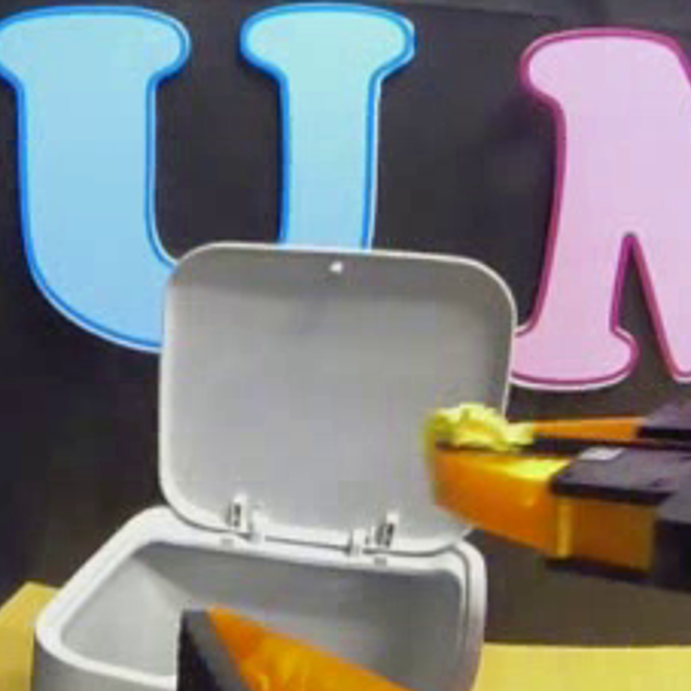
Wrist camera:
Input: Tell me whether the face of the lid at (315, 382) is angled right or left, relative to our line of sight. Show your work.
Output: Normal (right, down, forward): (-0.10, 0.36, -0.93)
Result: left
